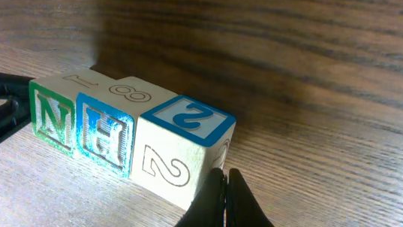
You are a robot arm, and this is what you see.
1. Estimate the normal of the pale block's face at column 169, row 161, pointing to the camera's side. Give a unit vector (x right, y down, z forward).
[-0.43, 0.32, -0.85]
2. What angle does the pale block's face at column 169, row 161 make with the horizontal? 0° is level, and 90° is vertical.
3°
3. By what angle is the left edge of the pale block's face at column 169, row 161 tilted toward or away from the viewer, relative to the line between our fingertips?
away by 20°
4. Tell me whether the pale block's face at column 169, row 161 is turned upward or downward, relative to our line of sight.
down
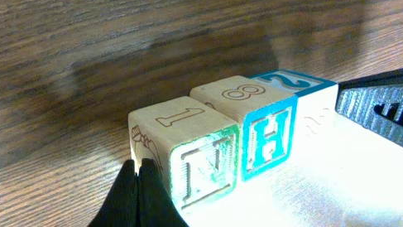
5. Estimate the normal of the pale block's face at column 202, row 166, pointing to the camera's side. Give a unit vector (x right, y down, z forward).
[0.61, 0.33, -0.72]
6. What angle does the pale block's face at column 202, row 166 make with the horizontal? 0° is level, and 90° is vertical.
2°
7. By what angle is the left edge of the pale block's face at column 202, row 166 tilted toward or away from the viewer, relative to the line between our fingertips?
toward by 25°
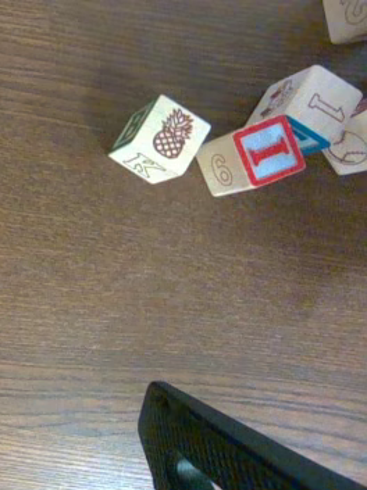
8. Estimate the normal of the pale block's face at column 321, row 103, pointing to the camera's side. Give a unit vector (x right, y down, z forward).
[0.52, -0.03, -0.86]
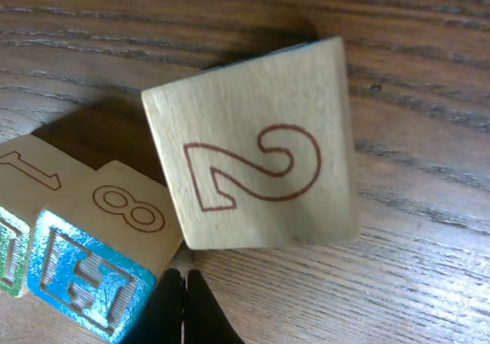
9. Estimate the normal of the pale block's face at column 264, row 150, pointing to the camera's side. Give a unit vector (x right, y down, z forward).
[-0.10, 0.33, -0.94]
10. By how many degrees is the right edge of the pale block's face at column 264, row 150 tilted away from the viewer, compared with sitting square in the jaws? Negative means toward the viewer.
-16
